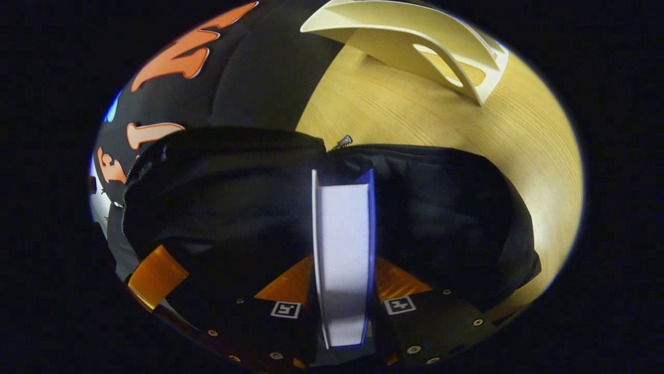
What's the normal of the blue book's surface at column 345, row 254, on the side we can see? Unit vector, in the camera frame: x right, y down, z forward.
[-0.08, -0.21, -0.97]
